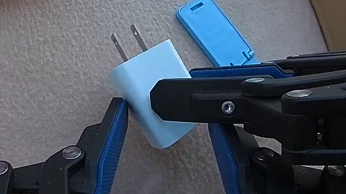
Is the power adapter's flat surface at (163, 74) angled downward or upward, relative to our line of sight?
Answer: up
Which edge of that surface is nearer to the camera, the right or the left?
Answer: left
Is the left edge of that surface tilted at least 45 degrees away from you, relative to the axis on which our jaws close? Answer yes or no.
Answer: no
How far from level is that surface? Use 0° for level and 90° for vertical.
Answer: 6 degrees
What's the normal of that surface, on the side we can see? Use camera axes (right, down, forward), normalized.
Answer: x=0.38, y=-0.11, z=-0.92
